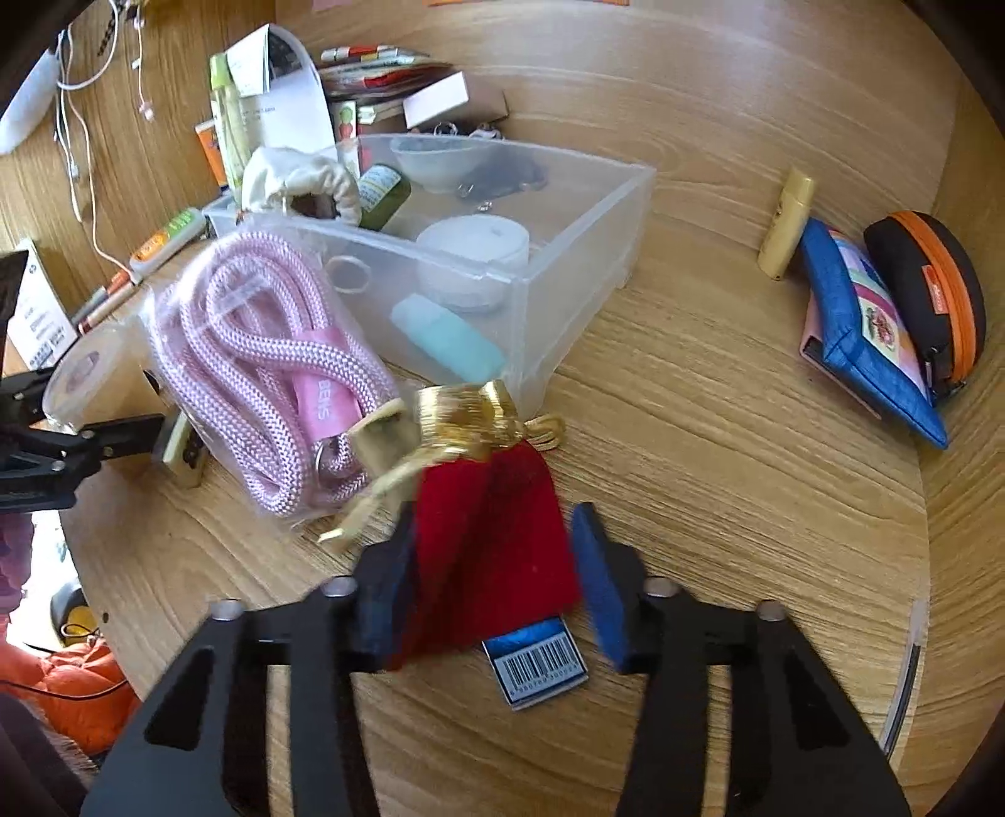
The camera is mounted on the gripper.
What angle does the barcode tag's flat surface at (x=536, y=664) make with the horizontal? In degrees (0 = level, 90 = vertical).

3 degrees

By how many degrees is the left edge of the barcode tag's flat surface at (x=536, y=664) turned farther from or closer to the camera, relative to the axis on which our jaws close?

closer by 1 degree

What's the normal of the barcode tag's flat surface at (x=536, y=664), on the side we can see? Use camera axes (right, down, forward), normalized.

(0.03, -0.57, -0.82)

